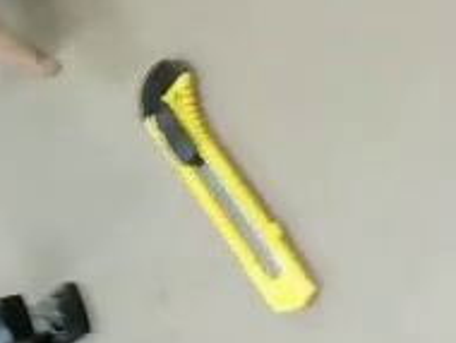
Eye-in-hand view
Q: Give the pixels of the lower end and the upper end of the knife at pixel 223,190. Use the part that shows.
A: 301,310 and 143,73
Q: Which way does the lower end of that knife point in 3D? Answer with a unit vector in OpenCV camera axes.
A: x=0.53, y=0.76, z=-0.37
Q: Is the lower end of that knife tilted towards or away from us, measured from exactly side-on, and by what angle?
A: towards us by 21 degrees
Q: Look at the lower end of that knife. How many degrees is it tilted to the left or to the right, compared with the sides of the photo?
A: to the right by 34 degrees
